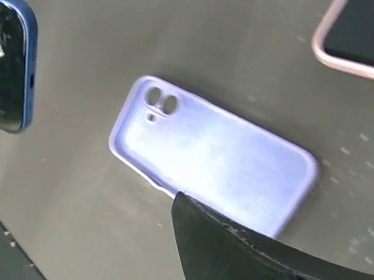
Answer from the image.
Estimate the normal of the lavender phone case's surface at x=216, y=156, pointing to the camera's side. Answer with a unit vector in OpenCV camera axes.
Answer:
x=-0.44, y=-0.09, z=-0.89
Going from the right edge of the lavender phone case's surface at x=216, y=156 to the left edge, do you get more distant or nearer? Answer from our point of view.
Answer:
more distant
